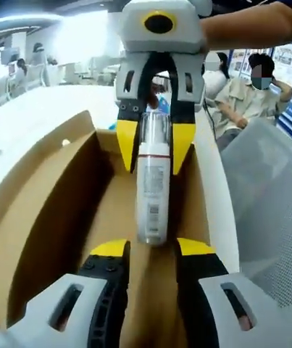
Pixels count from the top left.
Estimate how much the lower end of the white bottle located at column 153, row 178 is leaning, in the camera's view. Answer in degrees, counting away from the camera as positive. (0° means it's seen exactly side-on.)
-1
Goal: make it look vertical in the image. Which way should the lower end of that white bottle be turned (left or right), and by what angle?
Turn it right by 2°.
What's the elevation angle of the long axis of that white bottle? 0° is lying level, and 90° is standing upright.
43°.
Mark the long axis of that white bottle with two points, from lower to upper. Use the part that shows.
column 150, row 245 and column 156, row 111
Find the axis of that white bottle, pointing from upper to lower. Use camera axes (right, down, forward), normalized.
(-0.04, 1.00, -0.04)
